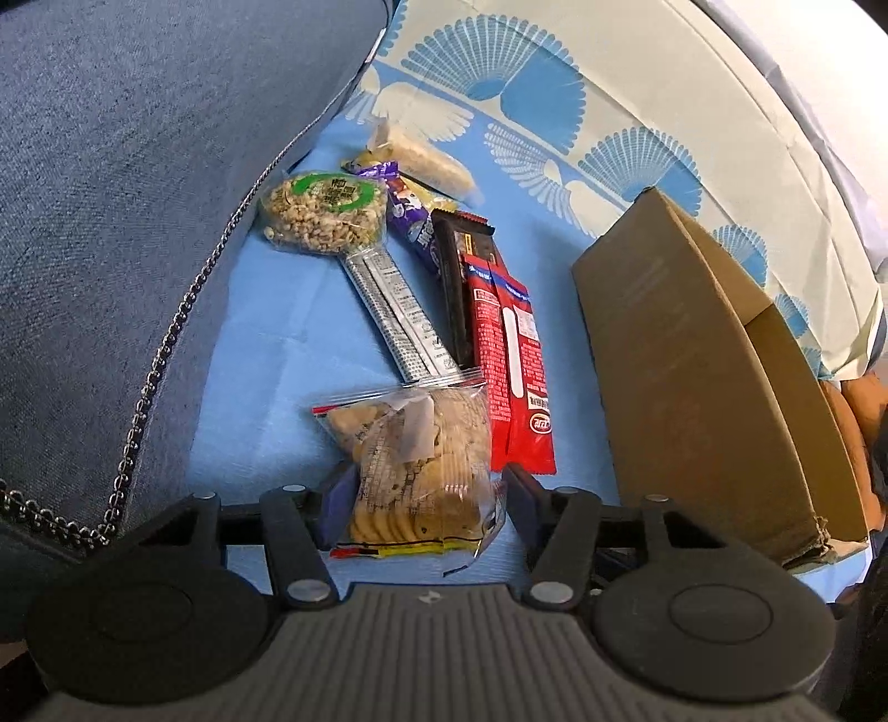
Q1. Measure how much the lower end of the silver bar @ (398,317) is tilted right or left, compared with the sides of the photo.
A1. right by 29 degrees

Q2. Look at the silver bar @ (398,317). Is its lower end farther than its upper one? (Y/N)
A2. N

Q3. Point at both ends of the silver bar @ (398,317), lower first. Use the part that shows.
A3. (437,387) and (359,247)

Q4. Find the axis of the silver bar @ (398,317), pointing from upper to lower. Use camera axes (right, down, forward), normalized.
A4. x=0.46, y=0.79, z=-0.40

